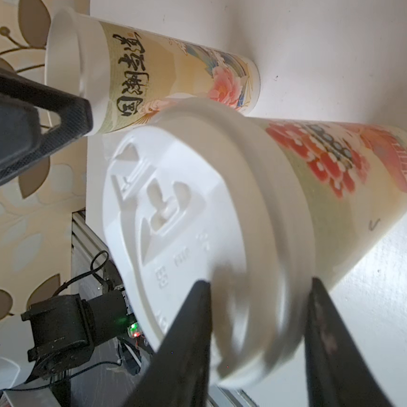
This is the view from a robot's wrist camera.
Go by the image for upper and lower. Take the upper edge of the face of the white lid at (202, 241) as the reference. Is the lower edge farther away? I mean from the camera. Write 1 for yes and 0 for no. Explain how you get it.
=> Normal (right, down, forward): (-0.75, 0.26, -0.60)
Result: 1
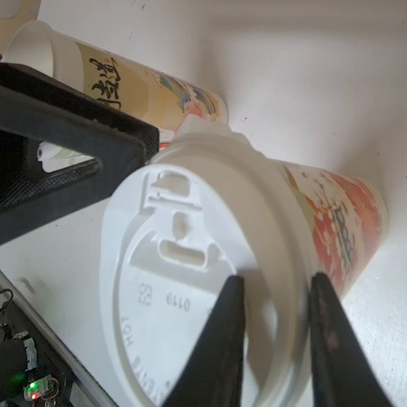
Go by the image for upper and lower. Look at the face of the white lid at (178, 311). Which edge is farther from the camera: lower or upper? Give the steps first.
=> Normal (right, down, forward): (-0.65, 0.14, -0.75)
Result: Lower
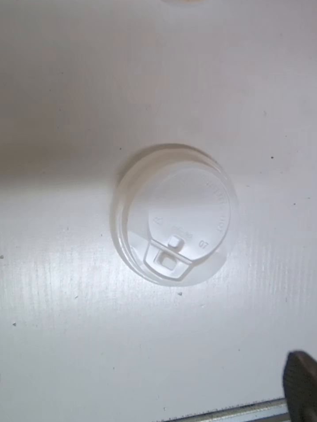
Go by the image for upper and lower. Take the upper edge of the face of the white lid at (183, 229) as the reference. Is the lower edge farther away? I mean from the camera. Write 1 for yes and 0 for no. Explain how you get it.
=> Normal (right, down, forward): (0.27, 0.10, -0.96)
Result: 1
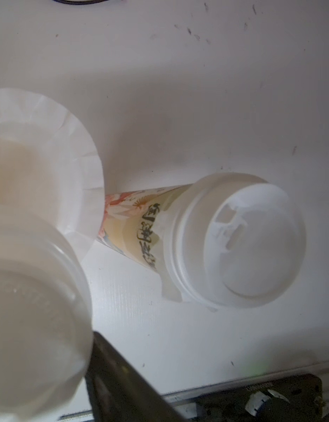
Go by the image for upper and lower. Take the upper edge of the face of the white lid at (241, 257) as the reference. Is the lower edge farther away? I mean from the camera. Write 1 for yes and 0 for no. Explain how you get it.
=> Normal (right, down, forward): (0.62, 0.18, -0.77)
Result: 1
